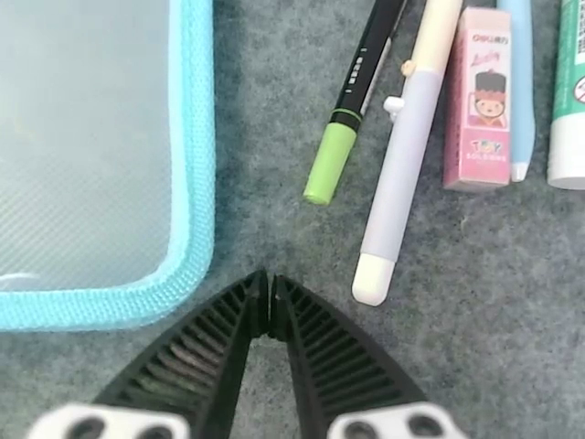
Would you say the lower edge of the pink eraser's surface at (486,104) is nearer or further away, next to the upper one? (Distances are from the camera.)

Nearer.

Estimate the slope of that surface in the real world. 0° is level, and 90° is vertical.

5°.

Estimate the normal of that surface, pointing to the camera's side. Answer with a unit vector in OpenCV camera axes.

[-0.03, -0.12, -0.99]

